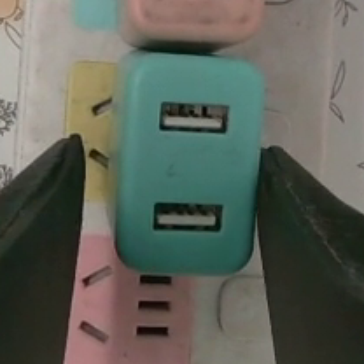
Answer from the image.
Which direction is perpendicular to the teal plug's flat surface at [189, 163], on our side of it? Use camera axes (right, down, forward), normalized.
x=0.12, y=0.21, z=-0.97
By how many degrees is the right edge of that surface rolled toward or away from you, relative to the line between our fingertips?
7 degrees away from me
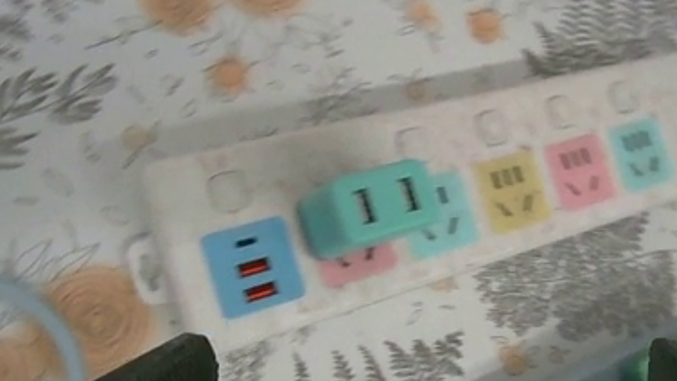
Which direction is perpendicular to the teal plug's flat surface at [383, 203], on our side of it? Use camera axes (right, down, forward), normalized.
x=0.30, y=-0.20, z=-0.93
